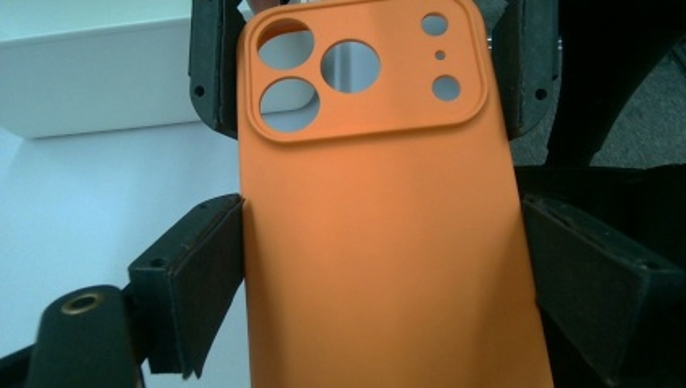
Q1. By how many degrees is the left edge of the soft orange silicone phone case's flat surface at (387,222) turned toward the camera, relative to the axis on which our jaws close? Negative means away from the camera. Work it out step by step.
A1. Normal (right, down, forward): (-0.04, -0.21, -0.98)
Line between the fingertips: (1.00, 0.00, 0.00)
Result: -2

